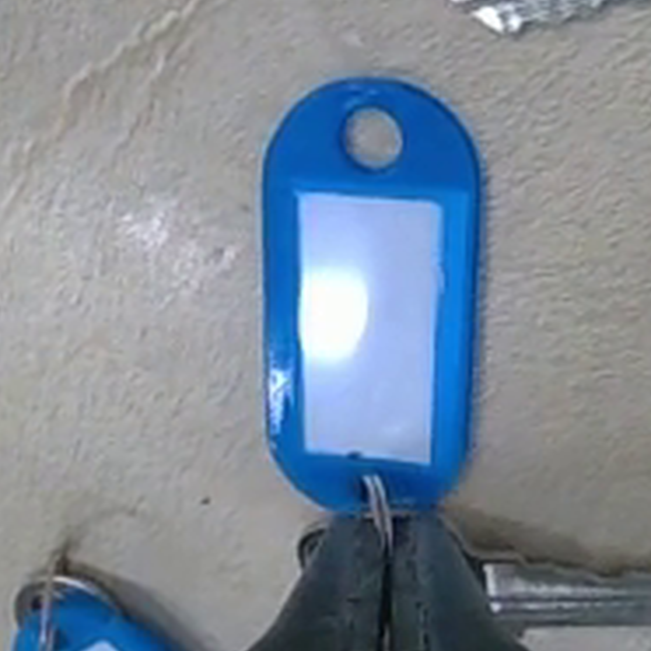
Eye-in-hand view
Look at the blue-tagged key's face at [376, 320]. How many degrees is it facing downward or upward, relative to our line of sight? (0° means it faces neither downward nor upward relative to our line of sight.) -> 22° downward
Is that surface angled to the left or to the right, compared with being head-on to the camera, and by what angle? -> 12° to the left
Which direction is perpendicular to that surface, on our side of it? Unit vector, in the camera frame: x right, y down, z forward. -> x=-0.23, y=0.37, z=-0.90
